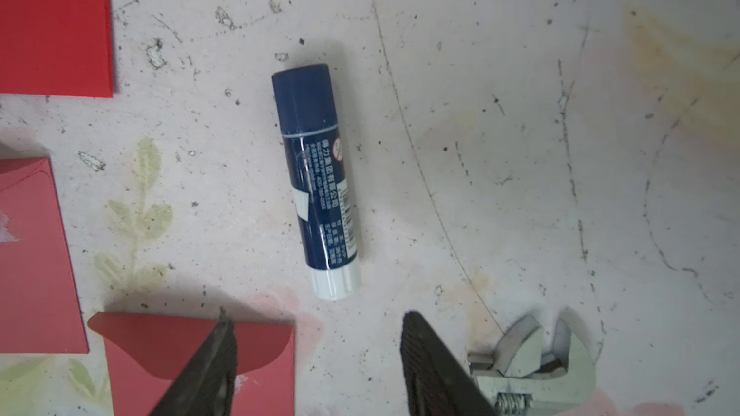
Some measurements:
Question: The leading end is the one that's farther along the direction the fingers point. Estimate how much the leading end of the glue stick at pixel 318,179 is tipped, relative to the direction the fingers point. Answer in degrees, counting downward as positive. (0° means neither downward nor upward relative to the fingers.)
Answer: -73

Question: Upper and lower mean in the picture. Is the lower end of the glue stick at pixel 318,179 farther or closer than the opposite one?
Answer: Farther

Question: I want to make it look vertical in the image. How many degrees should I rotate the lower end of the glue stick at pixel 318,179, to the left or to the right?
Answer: Turn it left by 9°

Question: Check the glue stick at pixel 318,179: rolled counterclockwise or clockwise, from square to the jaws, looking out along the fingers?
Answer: CCW

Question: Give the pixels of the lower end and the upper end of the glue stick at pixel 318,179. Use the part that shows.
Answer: 338,299 and 300,66

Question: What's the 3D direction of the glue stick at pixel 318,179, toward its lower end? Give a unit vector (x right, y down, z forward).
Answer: [0.13, 0.93, 0.35]

